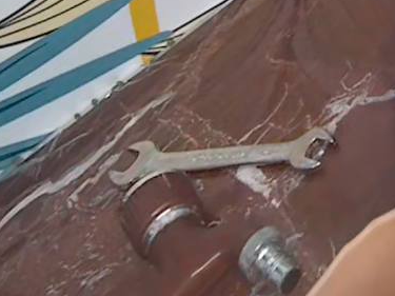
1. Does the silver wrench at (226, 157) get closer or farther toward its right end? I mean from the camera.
closer
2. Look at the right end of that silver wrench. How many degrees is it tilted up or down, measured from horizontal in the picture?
4 degrees up
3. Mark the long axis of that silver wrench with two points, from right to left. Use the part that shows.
(334, 150) and (107, 166)
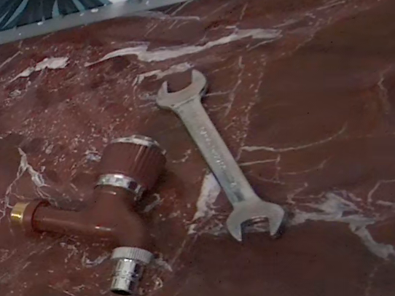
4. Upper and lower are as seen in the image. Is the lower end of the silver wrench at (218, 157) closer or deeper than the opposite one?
closer
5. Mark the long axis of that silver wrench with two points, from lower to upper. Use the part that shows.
(266, 240) and (173, 77)
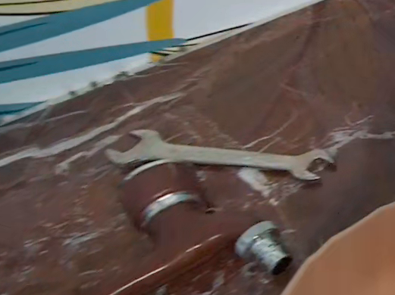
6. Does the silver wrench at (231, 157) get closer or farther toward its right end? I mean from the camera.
closer
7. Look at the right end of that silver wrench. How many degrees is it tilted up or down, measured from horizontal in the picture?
7 degrees down
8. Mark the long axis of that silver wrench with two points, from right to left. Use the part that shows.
(332, 169) and (108, 143)
